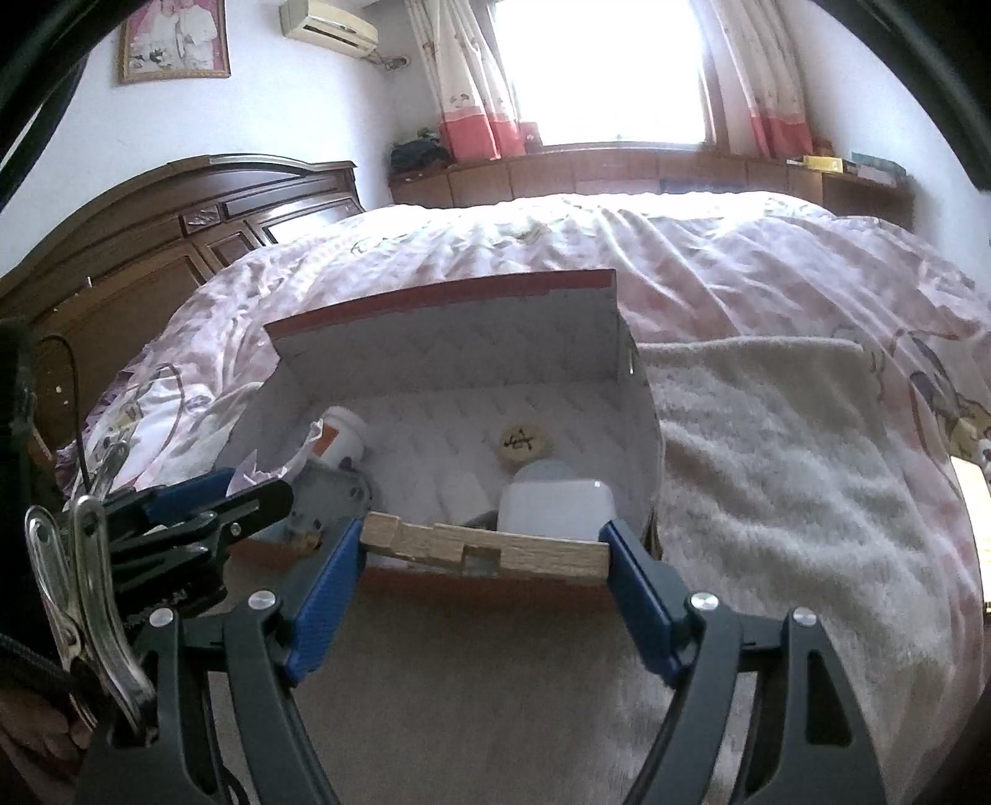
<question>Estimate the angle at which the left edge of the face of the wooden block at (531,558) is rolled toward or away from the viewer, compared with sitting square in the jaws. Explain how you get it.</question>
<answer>Normal (right, down, forward): (-0.04, -0.61, -0.79)
Line between the fingertips: (1.00, 0.00, 0.05)
Result: Away by 5 degrees</answer>
